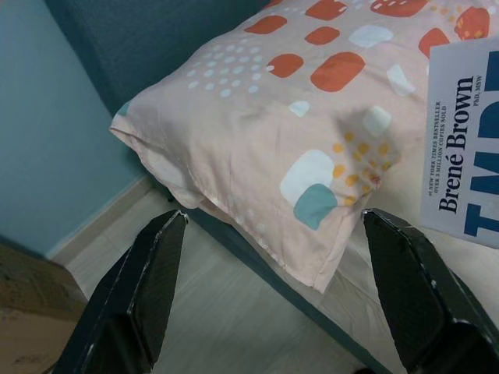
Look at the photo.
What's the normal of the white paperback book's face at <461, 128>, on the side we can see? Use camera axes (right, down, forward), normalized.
[-0.83, 0.31, -0.46]

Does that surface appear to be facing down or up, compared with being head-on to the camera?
Down.

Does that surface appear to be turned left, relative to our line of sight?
Yep.

